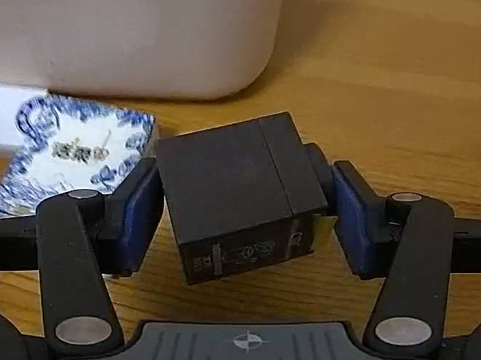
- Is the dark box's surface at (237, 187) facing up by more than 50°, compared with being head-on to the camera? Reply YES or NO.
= NO
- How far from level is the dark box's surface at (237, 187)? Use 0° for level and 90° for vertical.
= 3°
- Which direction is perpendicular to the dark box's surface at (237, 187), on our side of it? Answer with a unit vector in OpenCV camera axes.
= (0.00, -0.54, -0.84)
